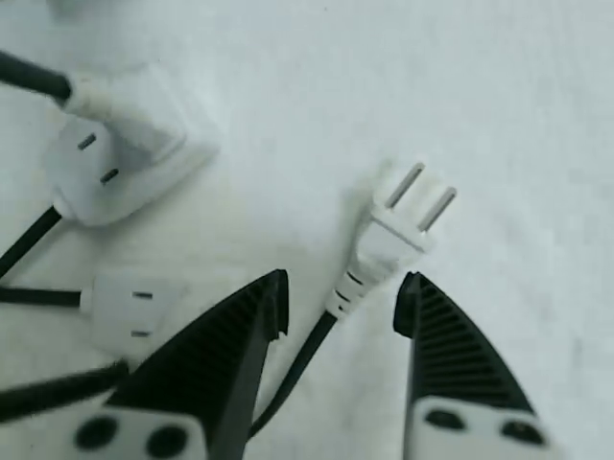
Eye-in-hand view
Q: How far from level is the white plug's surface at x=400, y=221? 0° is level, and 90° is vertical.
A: 2°
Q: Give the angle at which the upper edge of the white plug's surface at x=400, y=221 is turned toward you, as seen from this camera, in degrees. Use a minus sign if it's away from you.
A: 4
